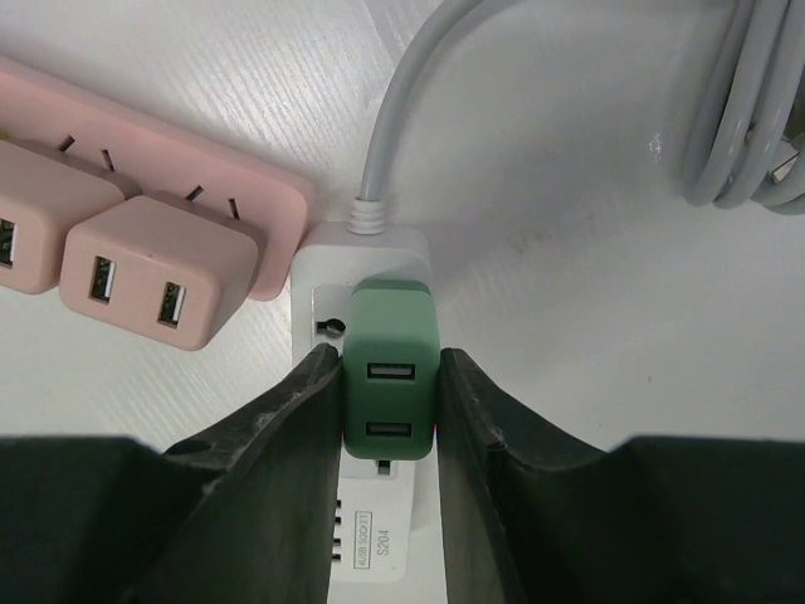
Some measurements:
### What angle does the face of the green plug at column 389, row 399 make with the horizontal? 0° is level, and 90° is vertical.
11 degrees

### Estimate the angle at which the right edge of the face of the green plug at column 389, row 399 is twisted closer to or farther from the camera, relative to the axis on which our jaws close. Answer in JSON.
{"direction": "farther", "degrees": 4}

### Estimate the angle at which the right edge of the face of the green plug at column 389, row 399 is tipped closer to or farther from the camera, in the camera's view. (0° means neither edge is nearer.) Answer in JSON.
{"direction": "farther", "degrees": 3}

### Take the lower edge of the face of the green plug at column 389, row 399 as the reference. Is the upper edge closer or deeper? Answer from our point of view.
closer

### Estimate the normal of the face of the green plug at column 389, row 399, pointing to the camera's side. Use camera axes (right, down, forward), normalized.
x=0.07, y=0.20, z=-0.98

